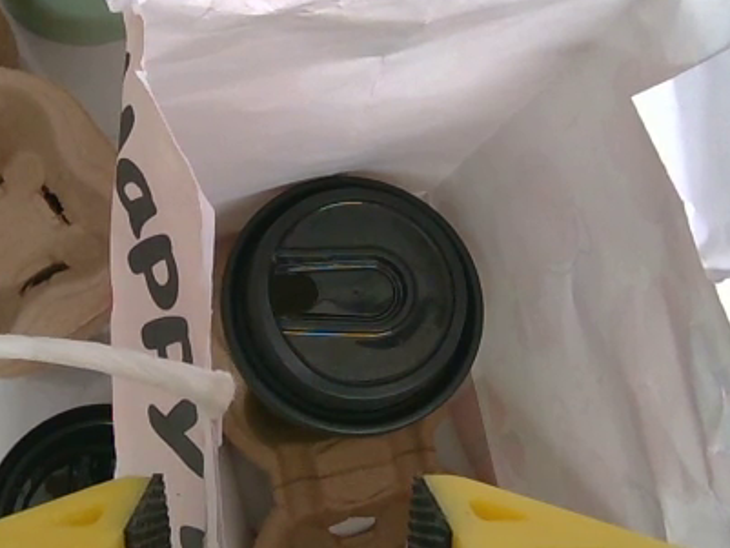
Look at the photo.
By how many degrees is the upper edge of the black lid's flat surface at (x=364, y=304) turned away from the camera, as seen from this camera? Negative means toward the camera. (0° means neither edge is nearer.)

9

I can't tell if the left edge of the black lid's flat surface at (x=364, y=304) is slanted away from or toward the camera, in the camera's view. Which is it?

Toward

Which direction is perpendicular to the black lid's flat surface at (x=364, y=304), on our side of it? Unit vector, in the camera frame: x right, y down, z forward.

(0.24, -0.19, -0.95)

